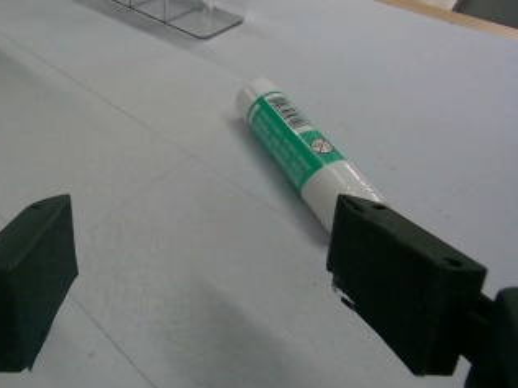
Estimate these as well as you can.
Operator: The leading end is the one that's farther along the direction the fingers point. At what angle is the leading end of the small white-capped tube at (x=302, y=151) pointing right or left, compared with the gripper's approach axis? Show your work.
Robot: Ends: upper (x=245, y=87); lower (x=362, y=219)
Axis, lower to upper (right, down, forward): x=-0.48, y=-0.71, z=0.51
Fingers: x=-0.24, y=-0.30, z=0.92
Result: left by 23 degrees
